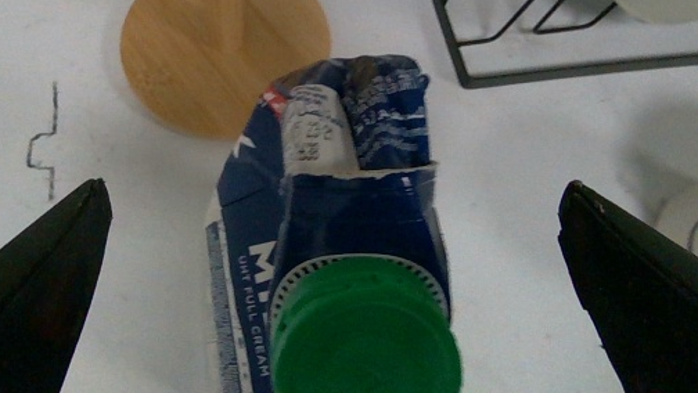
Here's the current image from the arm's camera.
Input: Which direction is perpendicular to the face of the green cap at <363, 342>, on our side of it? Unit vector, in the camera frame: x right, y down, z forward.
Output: x=0.06, y=0.23, z=-0.97
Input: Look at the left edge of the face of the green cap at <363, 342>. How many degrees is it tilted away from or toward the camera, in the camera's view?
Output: 5° toward.
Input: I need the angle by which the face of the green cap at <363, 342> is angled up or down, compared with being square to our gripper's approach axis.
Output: 29° up.
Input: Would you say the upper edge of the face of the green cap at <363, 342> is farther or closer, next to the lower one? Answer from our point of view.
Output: Closer.
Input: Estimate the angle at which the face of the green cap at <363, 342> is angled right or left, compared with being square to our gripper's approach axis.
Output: 5° left.
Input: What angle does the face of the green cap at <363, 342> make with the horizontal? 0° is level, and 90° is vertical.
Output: 29°.
